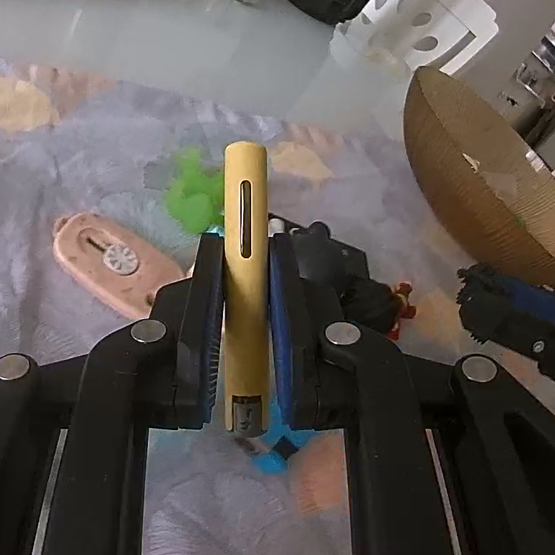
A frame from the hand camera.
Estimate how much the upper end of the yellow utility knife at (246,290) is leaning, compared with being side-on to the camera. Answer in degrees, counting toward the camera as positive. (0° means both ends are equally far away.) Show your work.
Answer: Ends: upper (246,141); lower (246,437)
Axis, lower to upper (right, down, forward): [-0.01, -1.00, -0.05]
Result: 5
